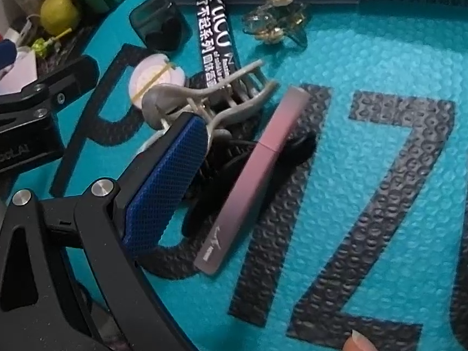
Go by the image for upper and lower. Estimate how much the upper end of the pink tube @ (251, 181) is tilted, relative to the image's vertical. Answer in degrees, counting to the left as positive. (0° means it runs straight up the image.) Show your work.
Ends: upper (301, 88); lower (203, 271)
Result: -28

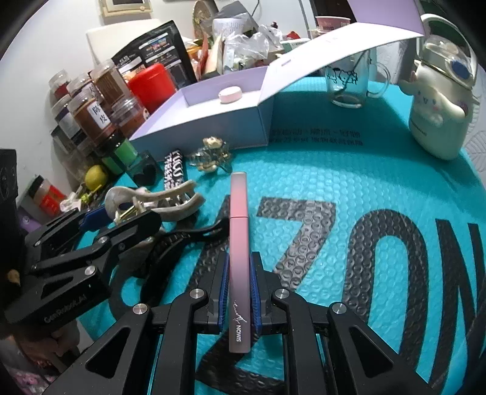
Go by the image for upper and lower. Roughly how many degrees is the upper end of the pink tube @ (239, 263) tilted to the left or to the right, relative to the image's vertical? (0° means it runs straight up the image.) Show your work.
Ends: upper (239, 172); lower (239, 353)
Result: 0°.

